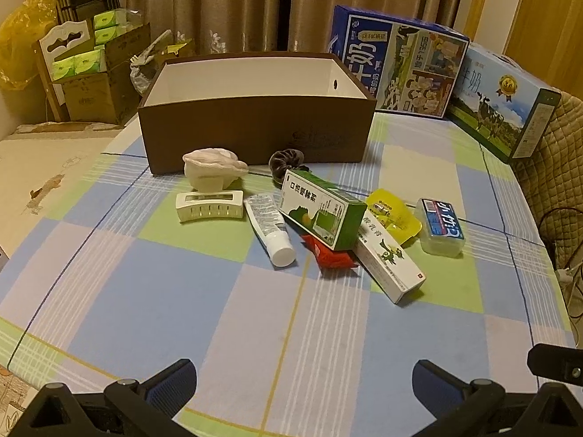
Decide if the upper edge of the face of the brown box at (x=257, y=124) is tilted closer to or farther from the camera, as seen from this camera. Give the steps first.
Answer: Normal (right, down, forward): [0.16, 0.70, -0.69]
Result: closer
